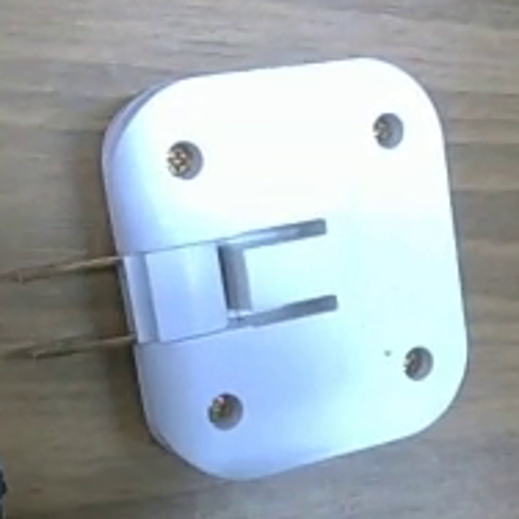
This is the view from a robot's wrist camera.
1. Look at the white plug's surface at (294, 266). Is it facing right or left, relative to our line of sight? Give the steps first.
Normal (right, down, forward): x=0.36, y=0.04, z=-0.93
Result: right
